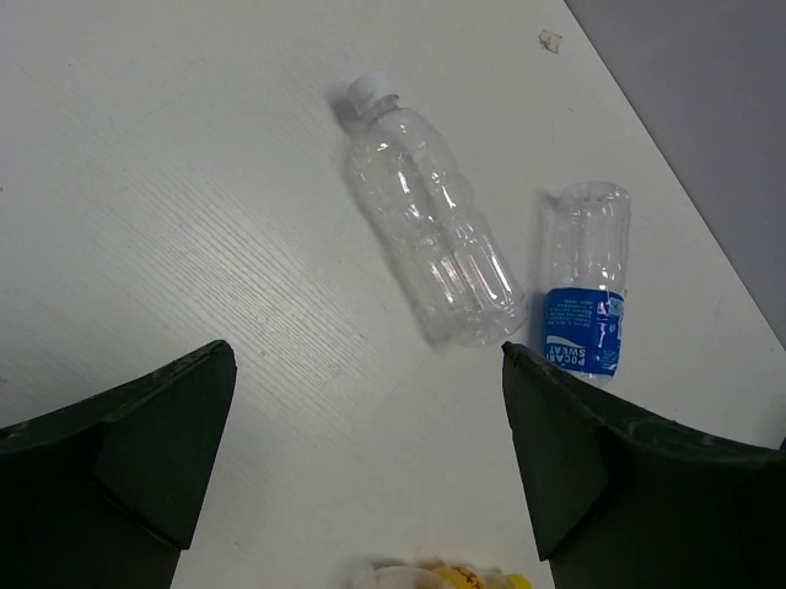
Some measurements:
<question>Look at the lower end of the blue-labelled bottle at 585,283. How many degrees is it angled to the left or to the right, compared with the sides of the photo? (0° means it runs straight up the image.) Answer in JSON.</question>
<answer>{"direction": "left", "degrees": 4}</answer>
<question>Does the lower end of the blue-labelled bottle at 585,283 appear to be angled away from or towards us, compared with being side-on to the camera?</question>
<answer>Towards</answer>
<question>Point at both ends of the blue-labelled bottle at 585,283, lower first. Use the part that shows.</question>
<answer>578,383 and 593,182</answer>
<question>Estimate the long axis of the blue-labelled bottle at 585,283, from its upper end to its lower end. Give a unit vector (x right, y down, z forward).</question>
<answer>(-0.15, 0.97, -0.21)</answer>
